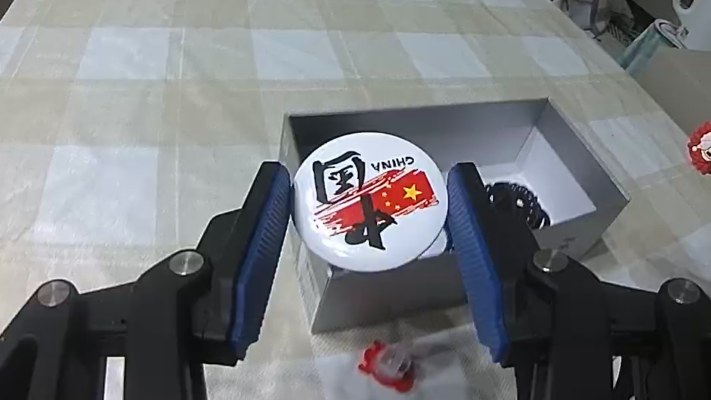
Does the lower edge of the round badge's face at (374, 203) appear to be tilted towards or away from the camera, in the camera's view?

Towards the camera

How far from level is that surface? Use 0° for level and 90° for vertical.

17°

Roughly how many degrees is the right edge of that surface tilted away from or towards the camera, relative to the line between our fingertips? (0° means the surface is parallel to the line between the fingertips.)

1° towards the camera

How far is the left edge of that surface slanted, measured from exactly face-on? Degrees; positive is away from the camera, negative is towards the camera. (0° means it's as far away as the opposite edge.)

0

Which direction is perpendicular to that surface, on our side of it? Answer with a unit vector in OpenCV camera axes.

x=-0.03, y=-0.44, z=-0.90

